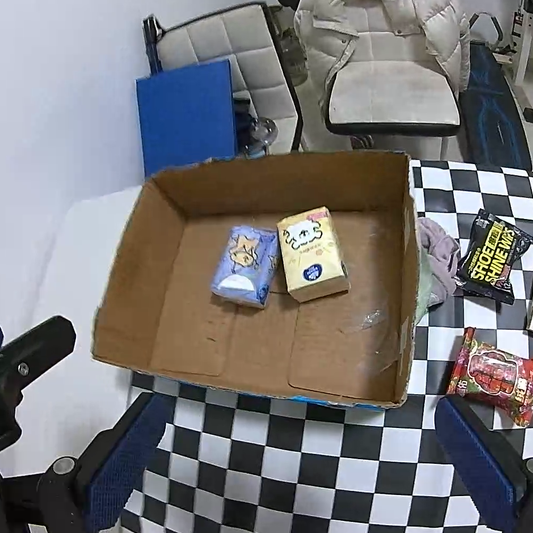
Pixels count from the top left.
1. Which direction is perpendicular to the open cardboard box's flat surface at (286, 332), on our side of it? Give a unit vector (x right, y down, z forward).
(-0.33, -0.40, -0.86)
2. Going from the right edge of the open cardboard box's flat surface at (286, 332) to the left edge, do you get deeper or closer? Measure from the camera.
deeper
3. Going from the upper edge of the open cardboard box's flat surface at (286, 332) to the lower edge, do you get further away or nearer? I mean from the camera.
nearer
